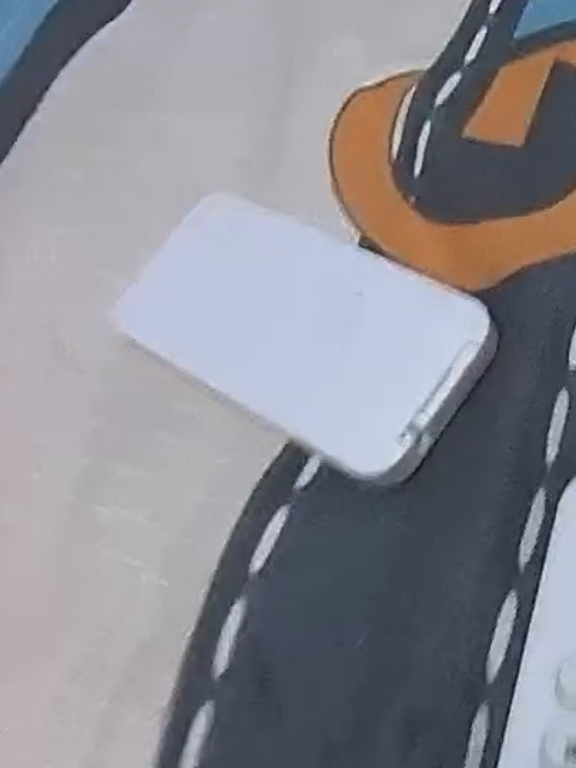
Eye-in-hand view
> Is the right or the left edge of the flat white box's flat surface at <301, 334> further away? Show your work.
Normal (right, down, forward): x=-0.34, y=-0.56, z=-0.76
Result: The left edge
